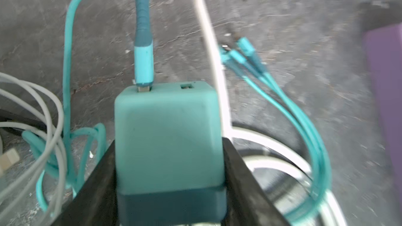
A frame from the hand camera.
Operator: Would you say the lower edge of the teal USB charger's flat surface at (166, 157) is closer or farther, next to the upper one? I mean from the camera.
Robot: farther
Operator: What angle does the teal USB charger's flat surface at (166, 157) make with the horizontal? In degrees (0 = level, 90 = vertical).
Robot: 7°
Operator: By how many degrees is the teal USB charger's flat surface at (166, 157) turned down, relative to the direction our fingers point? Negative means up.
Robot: -32
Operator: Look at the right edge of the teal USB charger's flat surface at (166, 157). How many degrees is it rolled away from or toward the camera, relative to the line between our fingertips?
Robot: away by 1°
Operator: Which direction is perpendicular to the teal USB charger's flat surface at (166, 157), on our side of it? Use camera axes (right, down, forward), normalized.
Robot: [0.17, 0.23, -0.96]
